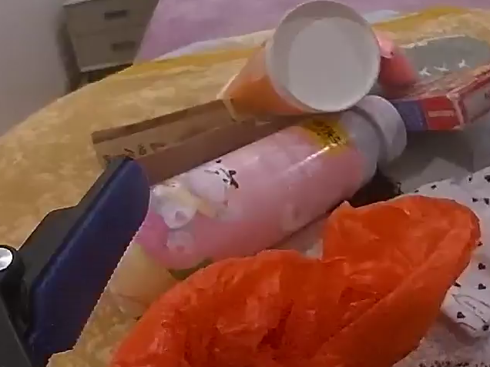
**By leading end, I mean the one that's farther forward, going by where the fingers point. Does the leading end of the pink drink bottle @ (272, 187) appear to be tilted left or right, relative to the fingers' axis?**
right

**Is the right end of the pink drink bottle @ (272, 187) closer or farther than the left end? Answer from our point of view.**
farther

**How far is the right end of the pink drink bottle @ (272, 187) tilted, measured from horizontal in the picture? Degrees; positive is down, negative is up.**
-26

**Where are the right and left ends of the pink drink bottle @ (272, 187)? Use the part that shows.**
(401, 120) and (140, 248)

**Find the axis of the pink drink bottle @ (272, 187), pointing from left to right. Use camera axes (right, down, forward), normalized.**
x=0.84, y=-0.40, z=0.36

